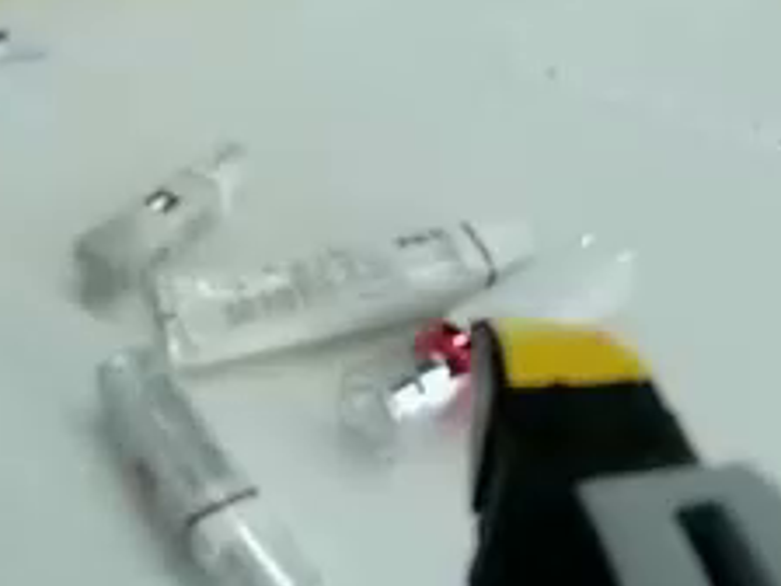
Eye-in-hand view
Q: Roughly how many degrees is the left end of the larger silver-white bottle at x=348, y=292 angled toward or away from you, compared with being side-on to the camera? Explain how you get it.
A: Ends: left x=160, y=326; right x=531, y=244
Axis, right to left (right, down, forward): (-0.94, 0.20, -0.27)
Result: 14° toward
